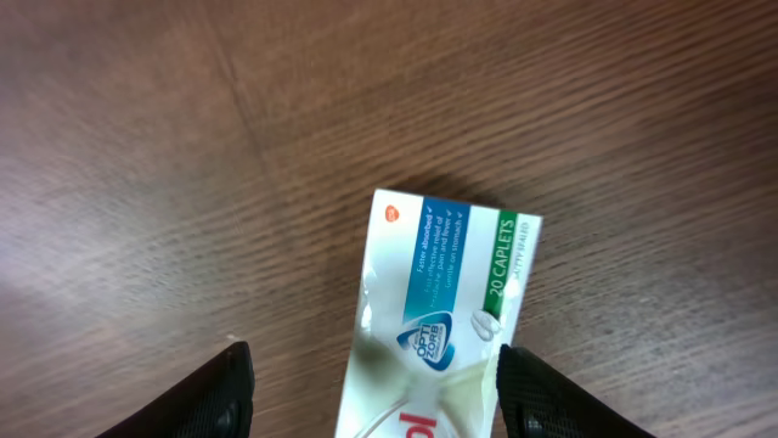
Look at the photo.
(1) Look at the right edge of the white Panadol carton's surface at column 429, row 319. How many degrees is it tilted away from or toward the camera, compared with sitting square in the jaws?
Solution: 2 degrees toward the camera
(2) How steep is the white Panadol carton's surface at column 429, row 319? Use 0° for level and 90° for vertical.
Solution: 2 degrees
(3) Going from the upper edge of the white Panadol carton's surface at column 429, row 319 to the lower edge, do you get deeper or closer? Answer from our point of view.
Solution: deeper
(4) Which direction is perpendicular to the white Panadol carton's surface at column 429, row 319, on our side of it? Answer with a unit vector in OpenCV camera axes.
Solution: [-0.03, 0.08, -1.00]
